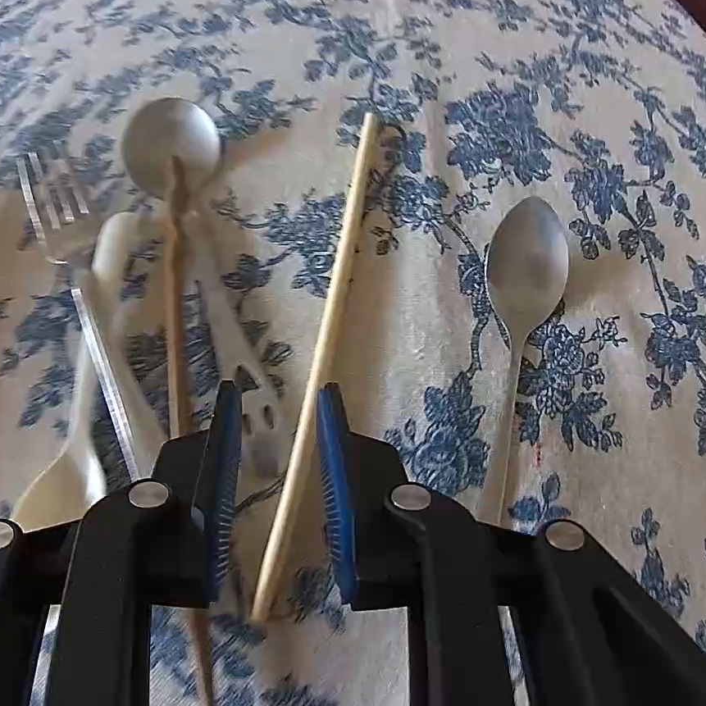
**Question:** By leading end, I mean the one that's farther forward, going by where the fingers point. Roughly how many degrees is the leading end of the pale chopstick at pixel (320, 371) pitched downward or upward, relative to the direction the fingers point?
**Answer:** Upward by 45°

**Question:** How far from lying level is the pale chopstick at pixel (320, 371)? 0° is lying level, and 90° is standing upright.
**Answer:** 1°

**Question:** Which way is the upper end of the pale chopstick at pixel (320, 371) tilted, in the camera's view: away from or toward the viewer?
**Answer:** Away from the viewer

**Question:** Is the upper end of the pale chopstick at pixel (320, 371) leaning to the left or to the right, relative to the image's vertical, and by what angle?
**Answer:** To the right by 13°

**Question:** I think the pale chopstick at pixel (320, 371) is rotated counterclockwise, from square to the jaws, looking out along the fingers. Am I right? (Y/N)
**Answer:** N

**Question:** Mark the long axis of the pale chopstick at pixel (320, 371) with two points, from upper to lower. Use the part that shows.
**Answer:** (372, 113) and (256, 624)

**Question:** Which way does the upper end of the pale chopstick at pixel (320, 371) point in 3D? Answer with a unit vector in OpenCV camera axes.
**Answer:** (0.17, -0.90, 0.39)

